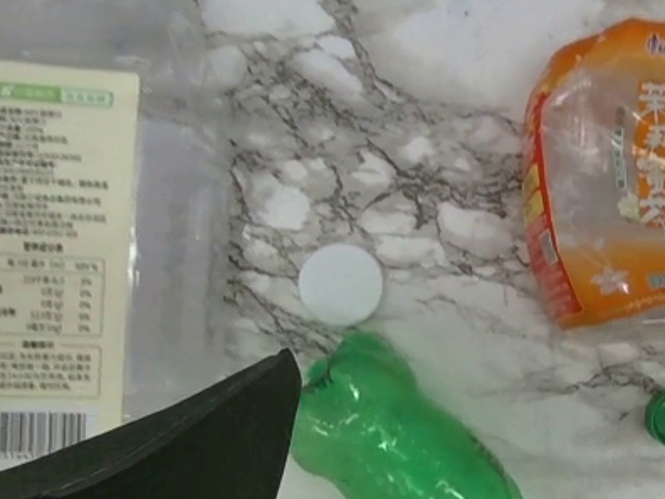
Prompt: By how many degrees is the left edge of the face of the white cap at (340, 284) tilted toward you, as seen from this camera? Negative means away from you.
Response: -3

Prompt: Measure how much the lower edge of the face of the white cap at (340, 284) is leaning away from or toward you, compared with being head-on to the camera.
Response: 2 deg toward

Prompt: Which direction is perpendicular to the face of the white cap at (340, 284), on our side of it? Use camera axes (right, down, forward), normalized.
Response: (-0.06, -0.08, -0.99)

